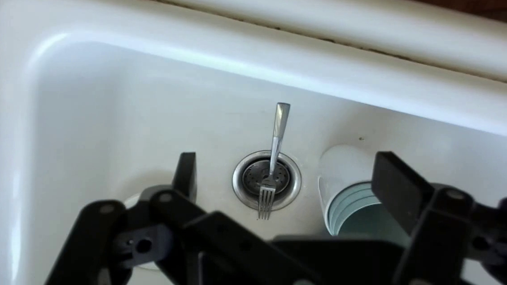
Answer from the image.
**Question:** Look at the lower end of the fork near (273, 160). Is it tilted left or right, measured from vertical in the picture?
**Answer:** Left

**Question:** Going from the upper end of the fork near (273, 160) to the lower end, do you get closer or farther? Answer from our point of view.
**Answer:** Farther

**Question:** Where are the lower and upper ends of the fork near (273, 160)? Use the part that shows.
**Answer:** (262, 219) and (284, 102)

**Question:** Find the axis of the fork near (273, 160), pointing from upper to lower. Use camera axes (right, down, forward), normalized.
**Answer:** (-0.14, 0.89, 0.43)

